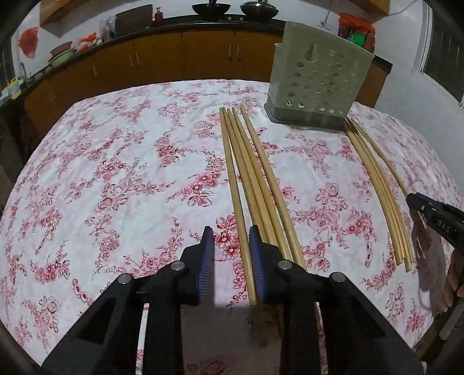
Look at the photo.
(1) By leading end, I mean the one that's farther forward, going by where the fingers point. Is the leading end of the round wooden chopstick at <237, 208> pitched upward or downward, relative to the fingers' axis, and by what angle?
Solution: 38° up
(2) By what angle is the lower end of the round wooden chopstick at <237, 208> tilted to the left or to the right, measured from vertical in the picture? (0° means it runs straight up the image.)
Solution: 10° right
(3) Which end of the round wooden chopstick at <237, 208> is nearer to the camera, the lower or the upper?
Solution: lower
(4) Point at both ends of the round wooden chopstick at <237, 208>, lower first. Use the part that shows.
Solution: <254, 305> and <220, 110>
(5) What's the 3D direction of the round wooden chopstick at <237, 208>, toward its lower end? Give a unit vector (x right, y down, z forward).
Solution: x=0.13, y=0.80, z=-0.59
